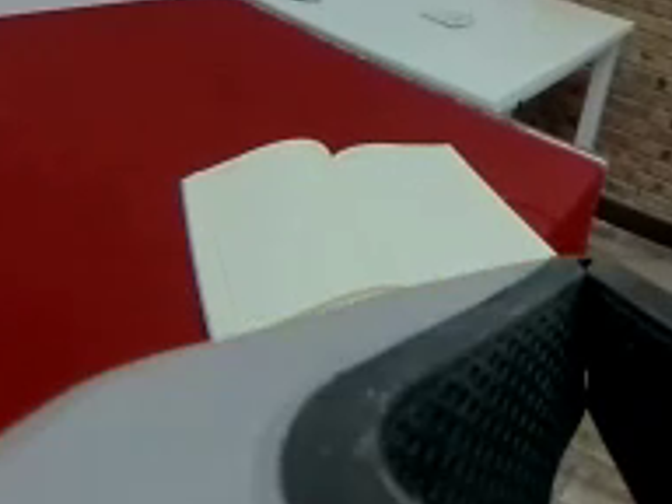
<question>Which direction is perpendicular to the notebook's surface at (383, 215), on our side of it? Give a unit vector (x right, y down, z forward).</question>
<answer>x=0.11, y=-0.78, z=-0.61</answer>
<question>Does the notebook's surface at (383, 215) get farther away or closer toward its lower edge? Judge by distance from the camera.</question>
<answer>closer</answer>
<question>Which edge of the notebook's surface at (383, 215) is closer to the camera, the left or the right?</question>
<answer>left</answer>
